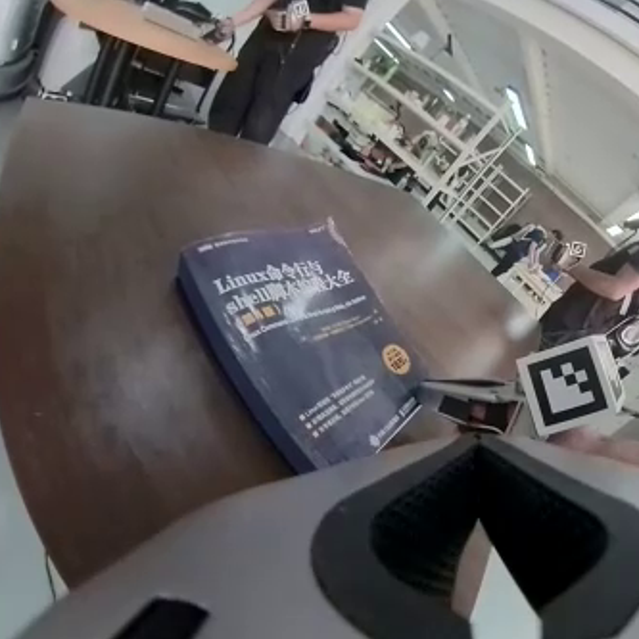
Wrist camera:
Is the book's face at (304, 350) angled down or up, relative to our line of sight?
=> up
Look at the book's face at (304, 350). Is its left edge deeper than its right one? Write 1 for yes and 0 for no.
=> 0
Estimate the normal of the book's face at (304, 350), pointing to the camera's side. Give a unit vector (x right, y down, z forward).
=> (0.38, -0.53, -0.76)
